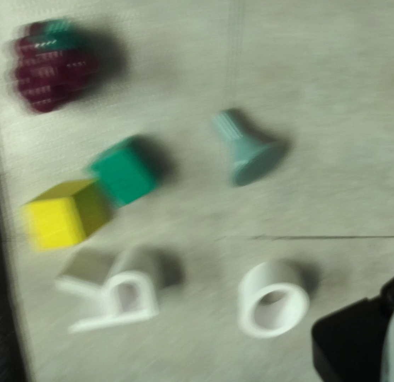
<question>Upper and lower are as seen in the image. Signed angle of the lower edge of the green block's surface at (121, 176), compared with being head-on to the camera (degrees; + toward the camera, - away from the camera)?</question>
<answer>-22</answer>
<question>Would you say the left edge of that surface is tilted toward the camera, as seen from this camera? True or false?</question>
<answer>False</answer>
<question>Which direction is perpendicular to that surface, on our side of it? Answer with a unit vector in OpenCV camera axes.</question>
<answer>[-0.07, 0.40, -0.91]</answer>
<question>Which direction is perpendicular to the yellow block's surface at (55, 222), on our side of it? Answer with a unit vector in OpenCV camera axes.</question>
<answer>[-0.07, 0.39, -0.92]</answer>
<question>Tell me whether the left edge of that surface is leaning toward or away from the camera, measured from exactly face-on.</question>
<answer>Away</answer>
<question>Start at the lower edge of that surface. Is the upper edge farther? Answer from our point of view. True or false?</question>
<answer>False</answer>
